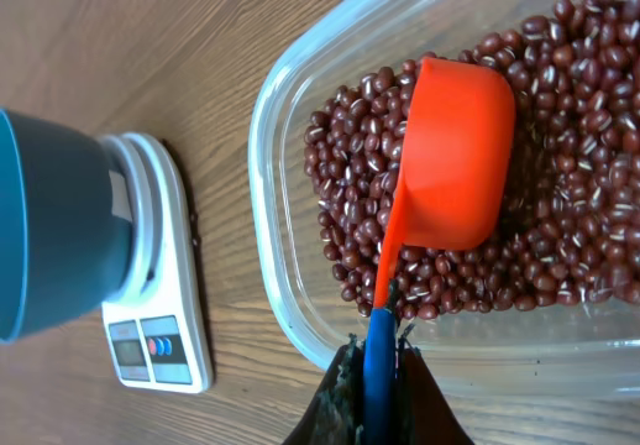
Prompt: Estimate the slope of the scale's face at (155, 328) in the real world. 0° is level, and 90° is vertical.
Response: 6°

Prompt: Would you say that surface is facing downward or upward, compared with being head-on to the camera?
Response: Down

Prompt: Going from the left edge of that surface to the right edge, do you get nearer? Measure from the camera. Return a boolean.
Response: True

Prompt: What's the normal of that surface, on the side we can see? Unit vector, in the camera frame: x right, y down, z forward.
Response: x=-0.70, y=0.13, z=-0.70

